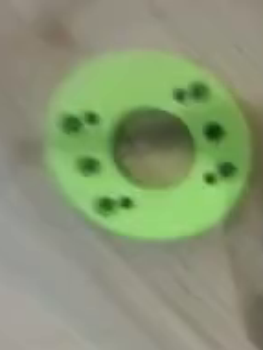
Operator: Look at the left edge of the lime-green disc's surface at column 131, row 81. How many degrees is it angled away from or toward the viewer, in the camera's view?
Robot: 5 deg away
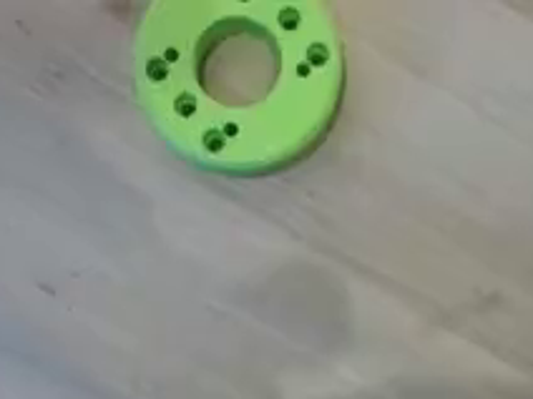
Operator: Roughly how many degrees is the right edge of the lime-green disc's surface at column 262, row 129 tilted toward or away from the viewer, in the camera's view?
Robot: 4 deg toward
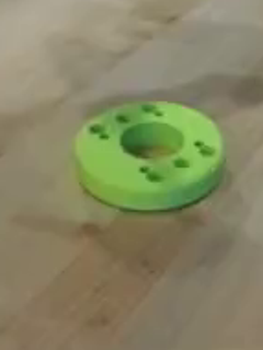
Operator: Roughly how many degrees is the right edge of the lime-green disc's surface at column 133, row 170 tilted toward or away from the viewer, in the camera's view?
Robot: 3 deg toward
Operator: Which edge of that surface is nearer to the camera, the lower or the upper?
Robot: lower
